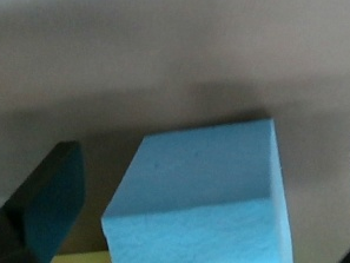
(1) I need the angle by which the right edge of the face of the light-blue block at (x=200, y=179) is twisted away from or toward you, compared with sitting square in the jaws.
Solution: 8 deg toward.
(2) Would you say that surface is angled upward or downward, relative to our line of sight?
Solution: Up.
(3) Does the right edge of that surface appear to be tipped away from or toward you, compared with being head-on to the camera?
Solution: Toward.
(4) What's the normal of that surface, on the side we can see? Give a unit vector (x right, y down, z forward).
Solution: [-0.19, -0.91, -0.38]
